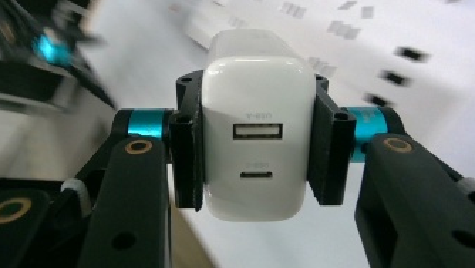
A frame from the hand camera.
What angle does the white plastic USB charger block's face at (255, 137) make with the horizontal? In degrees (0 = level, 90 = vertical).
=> 53°
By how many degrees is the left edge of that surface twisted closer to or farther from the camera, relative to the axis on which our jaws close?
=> farther from the camera by 1°
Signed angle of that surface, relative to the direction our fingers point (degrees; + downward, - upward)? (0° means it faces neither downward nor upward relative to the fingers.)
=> -1
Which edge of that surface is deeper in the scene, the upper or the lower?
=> the lower edge
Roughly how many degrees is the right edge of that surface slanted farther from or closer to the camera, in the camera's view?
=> farther from the camera by 6°
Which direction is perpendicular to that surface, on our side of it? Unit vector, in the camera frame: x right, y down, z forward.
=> (0.05, 0.39, -0.92)
